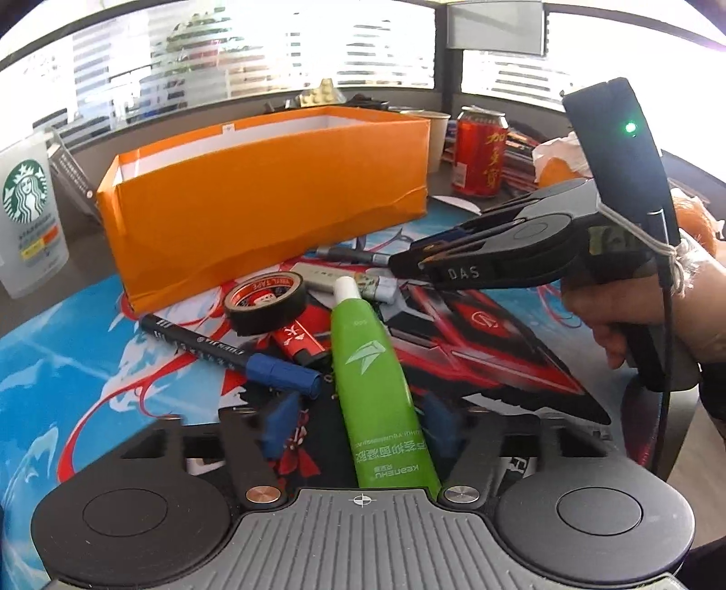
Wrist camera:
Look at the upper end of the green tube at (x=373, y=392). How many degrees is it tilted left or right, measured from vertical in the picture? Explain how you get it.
Ends: upper (x=342, y=277); lower (x=404, y=507)
Result: 15° left
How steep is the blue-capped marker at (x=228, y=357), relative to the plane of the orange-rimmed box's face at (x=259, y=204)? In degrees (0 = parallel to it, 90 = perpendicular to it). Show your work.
Ends: left (x=140, y=319); right (x=320, y=389)
Axis, right to left (right, down, forward): [-0.93, -0.20, 0.31]
Other normal: [0.56, 0.48, -0.68]
Result: 56°
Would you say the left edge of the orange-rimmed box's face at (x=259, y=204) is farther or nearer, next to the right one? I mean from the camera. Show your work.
Normal (right, down, forward): [0.56, 0.48, -0.68]
Result: Nearer
